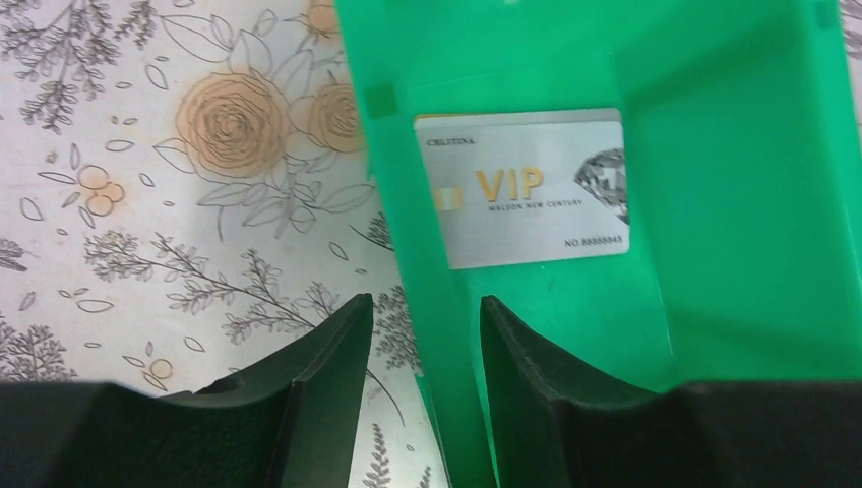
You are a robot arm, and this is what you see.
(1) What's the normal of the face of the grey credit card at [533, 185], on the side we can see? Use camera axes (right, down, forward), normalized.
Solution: (0.11, 0.03, -0.99)
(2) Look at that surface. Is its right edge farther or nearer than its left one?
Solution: Farther.
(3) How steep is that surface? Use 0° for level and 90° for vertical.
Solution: 2°.
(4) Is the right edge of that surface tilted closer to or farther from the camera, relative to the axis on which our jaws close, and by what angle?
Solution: Farther from the camera by 7°.
